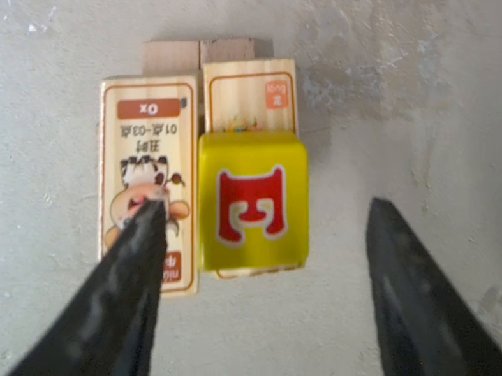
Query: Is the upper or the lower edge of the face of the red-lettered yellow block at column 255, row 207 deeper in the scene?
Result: Lower.
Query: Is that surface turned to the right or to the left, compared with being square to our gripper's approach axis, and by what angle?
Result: Right by 10 degrees.
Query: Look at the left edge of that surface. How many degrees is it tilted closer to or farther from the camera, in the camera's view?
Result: Closer by 8 degrees.
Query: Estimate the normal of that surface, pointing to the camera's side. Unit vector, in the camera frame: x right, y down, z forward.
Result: [0.11, 0.30, -0.95]
